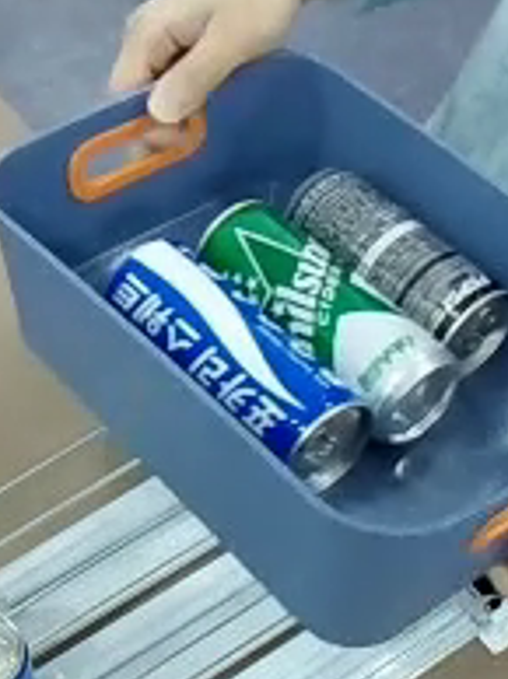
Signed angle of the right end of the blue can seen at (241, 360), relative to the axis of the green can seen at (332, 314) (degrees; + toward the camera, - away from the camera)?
-8
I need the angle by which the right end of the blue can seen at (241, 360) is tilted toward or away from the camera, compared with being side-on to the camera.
toward by 19 degrees
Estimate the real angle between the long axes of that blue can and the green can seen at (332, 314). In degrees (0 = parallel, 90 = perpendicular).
8 degrees
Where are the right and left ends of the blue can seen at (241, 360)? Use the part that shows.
(356, 460) and (123, 262)
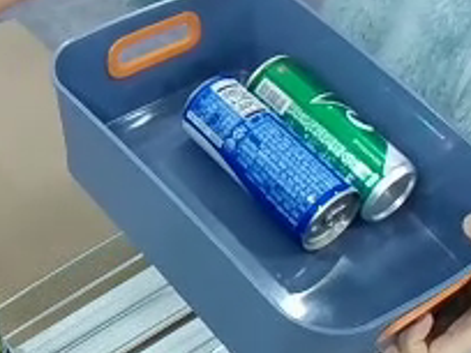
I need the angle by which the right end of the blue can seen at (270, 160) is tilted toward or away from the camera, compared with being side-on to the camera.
toward by 27 degrees
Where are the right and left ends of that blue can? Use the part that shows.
(344, 230) and (194, 92)
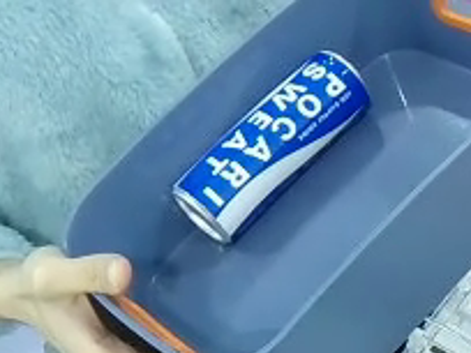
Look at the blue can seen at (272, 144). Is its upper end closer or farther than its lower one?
farther
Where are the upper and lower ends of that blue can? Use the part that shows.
(350, 65) and (198, 226)
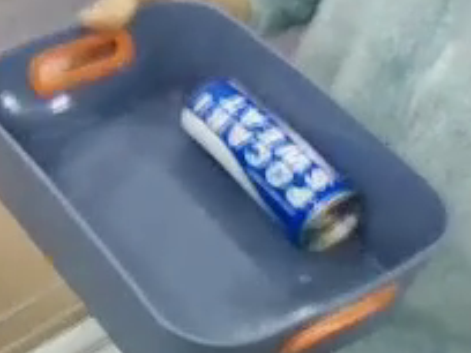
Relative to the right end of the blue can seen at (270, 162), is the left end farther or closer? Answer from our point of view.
farther
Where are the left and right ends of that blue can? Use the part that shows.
(193, 90) and (346, 237)
